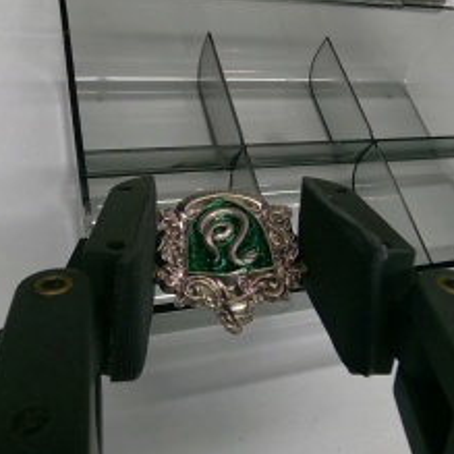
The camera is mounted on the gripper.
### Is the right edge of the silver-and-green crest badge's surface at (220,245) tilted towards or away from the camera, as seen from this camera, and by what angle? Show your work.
Normal (right, down, forward): [0.14, -0.36, -0.92]
Result: 8 degrees away from the camera

